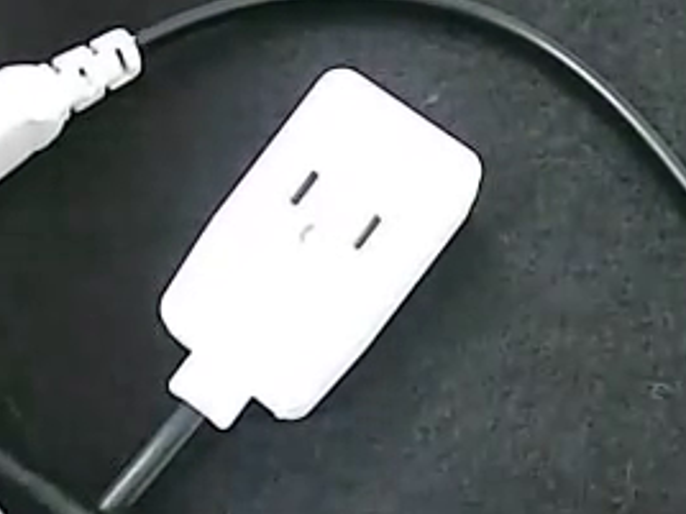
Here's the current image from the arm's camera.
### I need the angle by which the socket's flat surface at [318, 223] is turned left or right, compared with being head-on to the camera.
Left by 2 degrees.

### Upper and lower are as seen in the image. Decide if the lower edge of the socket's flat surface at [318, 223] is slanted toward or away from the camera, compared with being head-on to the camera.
Toward the camera.

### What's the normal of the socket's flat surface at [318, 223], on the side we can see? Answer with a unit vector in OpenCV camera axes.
[-0.02, -0.26, -0.96]

